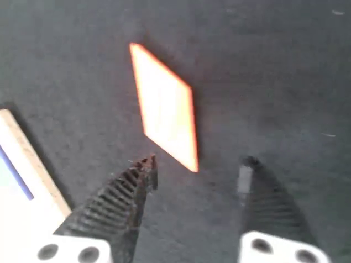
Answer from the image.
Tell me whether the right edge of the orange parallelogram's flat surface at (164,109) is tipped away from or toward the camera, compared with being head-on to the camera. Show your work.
Normal (right, down, forward): [-0.15, 0.38, -0.91]
Result: toward

